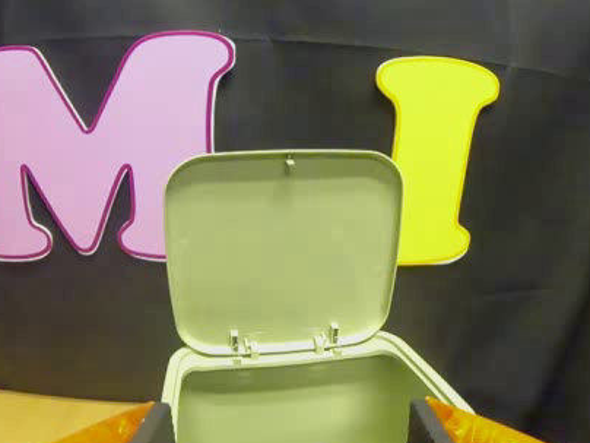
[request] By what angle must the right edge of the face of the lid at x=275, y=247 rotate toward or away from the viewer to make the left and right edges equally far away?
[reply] turn it 8° toward the viewer
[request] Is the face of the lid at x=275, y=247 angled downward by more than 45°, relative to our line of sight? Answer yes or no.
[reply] no
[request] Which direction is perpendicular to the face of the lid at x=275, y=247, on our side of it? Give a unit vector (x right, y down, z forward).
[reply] x=0.16, y=0.29, z=-0.94
